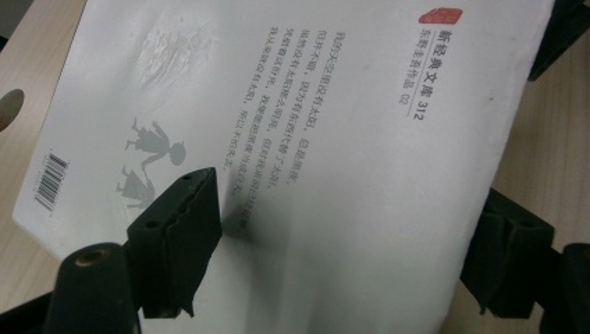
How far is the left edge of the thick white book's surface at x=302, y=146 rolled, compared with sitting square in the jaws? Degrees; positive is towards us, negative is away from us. -27
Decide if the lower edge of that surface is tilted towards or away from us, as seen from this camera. Towards us
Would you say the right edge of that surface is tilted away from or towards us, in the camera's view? Towards us
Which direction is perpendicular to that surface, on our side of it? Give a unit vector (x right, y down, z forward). x=-0.46, y=-0.13, z=-0.88
